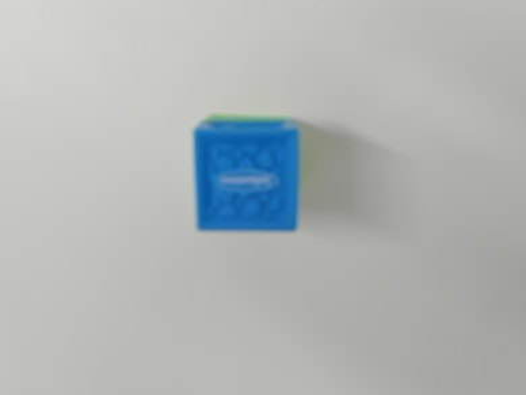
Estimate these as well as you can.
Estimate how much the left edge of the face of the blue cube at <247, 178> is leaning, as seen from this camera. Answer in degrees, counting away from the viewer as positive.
-1
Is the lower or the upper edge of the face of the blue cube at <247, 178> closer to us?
the upper edge
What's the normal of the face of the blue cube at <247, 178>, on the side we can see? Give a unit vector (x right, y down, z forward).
[0.03, 0.19, -0.98]
